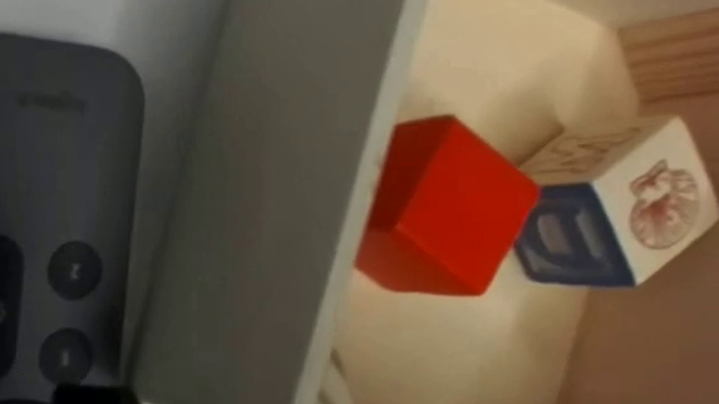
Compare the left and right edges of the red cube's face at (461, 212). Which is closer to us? the left edge
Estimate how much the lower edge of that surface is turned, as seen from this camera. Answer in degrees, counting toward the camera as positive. 0
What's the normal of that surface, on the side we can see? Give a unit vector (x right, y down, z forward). (0.60, -0.02, -0.80)
